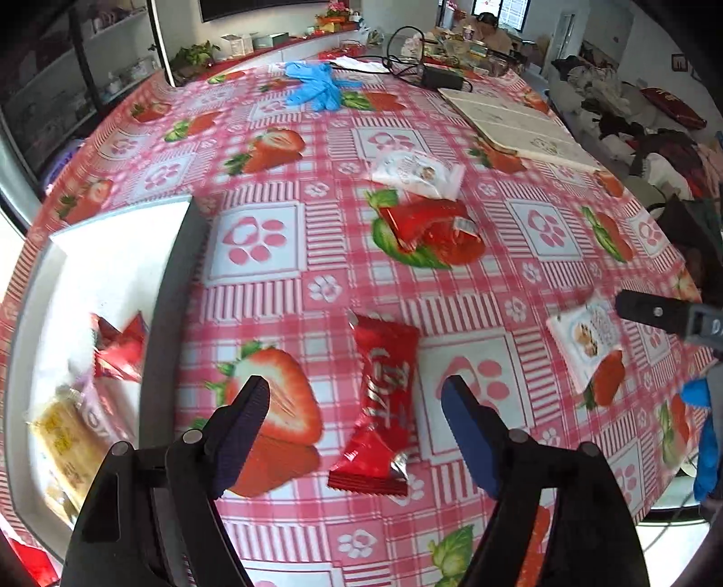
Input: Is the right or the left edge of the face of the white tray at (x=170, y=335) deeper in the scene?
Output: The right edge.
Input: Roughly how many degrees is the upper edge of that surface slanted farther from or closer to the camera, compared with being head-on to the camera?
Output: 0 degrees.
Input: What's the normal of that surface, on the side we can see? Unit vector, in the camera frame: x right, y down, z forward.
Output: x=0.99, y=-0.01, z=0.11
